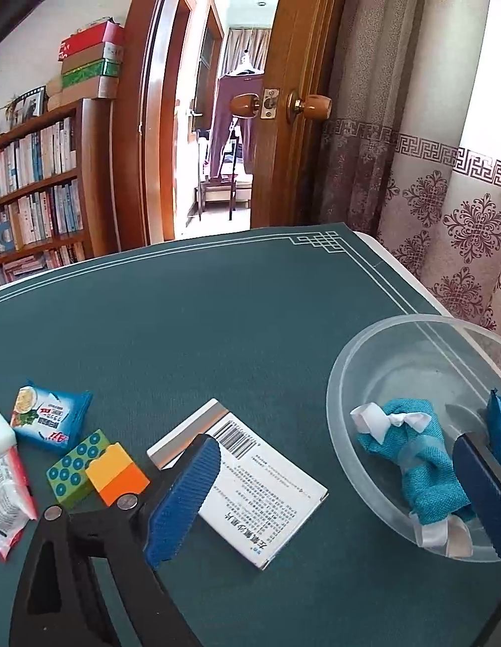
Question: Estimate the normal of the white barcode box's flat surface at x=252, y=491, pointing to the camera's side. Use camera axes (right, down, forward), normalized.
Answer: x=-0.03, y=-0.77, z=-0.64

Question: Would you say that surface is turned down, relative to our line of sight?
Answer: No.

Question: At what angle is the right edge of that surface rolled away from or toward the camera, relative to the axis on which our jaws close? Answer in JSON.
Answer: {"direction": "away", "degrees": 9}

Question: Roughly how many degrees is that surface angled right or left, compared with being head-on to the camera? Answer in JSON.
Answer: {"direction": "left", "degrees": 4}

